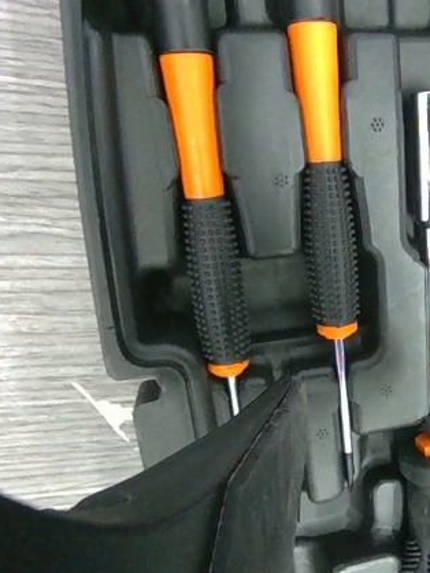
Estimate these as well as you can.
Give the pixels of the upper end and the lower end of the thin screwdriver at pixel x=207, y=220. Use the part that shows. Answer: x=177, y=0 and x=234, y=413
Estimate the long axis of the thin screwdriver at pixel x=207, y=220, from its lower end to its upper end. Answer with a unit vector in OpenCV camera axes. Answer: x=-0.12, y=-0.97, z=-0.21
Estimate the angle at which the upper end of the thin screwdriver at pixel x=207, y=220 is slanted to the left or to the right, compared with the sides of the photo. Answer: 8 degrees left
